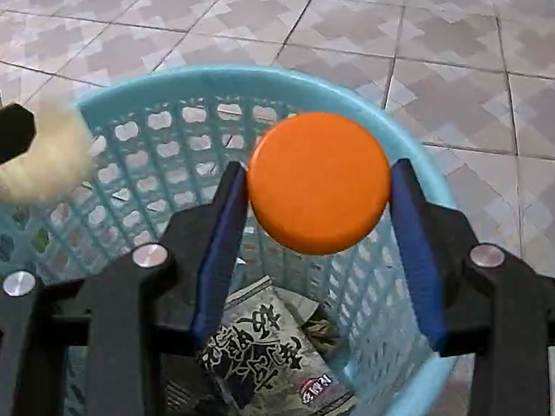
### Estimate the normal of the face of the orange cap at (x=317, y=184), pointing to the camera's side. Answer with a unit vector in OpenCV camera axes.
x=-0.04, y=-0.28, z=-0.96

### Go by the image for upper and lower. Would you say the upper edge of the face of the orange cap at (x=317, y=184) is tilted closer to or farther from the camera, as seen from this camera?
Farther from the camera

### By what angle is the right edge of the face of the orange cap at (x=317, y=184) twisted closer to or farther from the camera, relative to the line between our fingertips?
Farther from the camera by 2 degrees

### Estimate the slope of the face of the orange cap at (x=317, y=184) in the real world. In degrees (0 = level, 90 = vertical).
21 degrees

